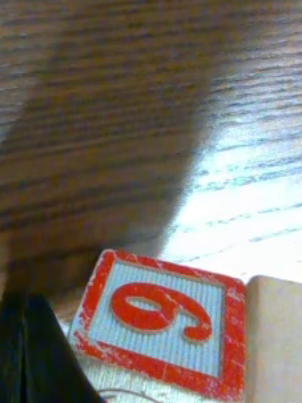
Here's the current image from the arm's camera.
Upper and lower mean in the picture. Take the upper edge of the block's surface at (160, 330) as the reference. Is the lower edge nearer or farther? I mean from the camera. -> Nearer.
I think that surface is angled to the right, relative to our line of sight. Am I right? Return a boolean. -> True
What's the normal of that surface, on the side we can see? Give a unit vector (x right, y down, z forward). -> (0.17, -0.74, -0.65)
